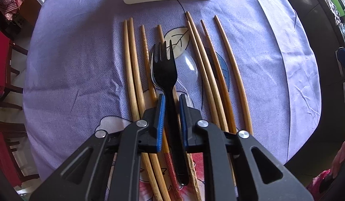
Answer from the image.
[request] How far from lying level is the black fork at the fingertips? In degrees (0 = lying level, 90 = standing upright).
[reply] 2 degrees
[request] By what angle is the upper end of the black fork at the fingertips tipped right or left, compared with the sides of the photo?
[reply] left by 9 degrees
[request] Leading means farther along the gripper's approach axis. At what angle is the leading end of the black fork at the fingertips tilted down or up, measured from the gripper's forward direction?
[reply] up by 61 degrees
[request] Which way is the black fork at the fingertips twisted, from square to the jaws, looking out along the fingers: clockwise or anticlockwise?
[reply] anticlockwise
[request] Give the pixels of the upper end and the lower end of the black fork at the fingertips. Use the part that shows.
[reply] column 161, row 41 and column 183, row 185
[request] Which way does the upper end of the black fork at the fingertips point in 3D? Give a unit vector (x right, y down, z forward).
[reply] [-0.15, -0.99, -0.03]
